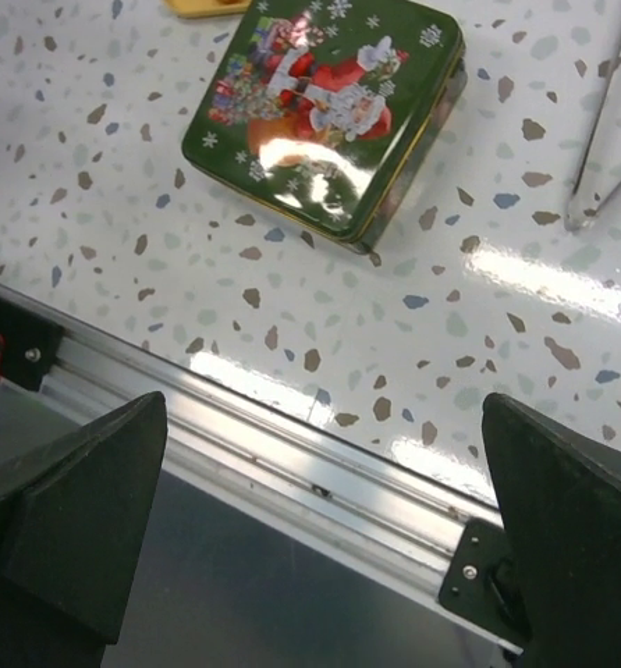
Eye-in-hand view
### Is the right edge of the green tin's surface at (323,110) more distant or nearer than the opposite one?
Nearer

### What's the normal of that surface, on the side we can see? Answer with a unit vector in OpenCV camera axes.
x=-0.36, y=-0.06, z=-0.93

